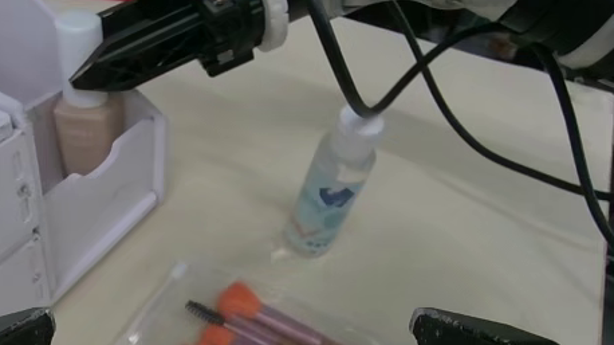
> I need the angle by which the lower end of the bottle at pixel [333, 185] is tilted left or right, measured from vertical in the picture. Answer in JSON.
{"direction": "left", "degrees": 25}
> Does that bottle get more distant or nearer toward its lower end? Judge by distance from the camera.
More distant
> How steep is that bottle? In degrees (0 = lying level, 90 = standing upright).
82°
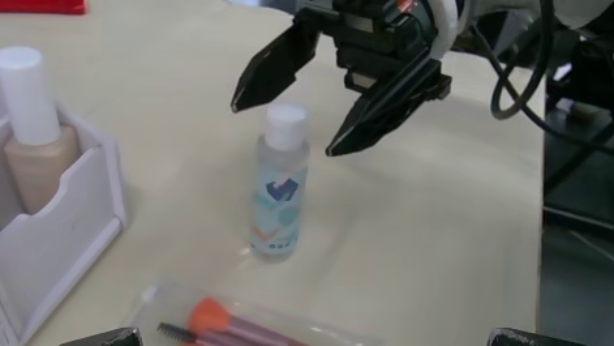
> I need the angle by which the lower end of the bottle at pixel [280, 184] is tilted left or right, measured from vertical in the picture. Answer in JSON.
{"direction": "left", "degrees": 6}
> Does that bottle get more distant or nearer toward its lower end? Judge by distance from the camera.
More distant
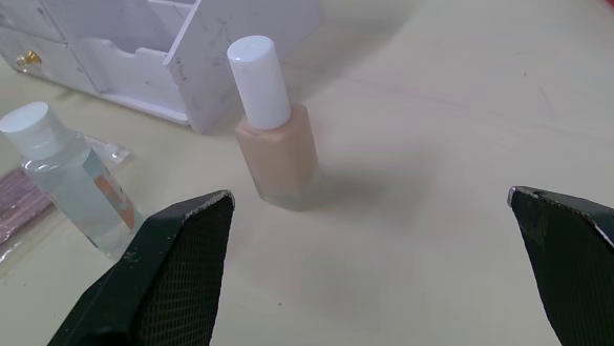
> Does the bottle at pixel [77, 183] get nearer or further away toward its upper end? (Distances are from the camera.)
Nearer
